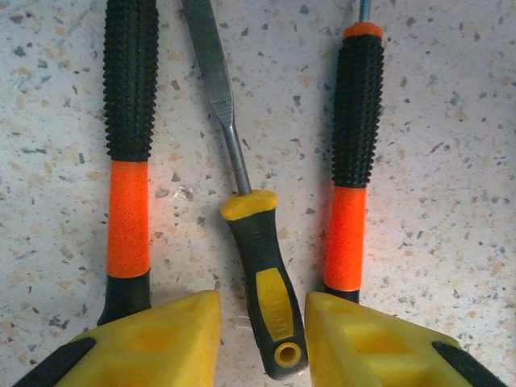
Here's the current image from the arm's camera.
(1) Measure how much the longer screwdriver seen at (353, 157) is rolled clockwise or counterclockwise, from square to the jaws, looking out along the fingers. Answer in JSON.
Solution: {"direction": "clockwise", "degrees": 3}
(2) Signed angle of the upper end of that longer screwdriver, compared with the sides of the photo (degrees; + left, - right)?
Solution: -5
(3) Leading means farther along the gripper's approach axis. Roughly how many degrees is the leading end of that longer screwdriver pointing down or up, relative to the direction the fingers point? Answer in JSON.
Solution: {"direction": "up", "degrees": 73}
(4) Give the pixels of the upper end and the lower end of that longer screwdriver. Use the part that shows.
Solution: (366, 0) and (340, 299)
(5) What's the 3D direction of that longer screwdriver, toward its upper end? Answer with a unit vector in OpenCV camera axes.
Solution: x=0.04, y=-0.98, z=-0.17
